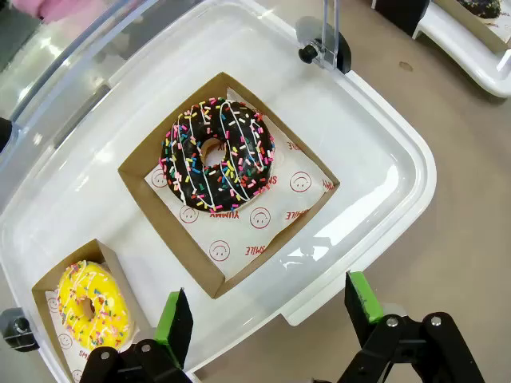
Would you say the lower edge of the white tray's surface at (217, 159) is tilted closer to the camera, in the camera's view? Yes
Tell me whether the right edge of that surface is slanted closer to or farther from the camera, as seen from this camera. Closer to the camera
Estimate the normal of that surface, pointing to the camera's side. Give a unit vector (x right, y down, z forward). x=-0.17, y=-0.16, z=-0.97
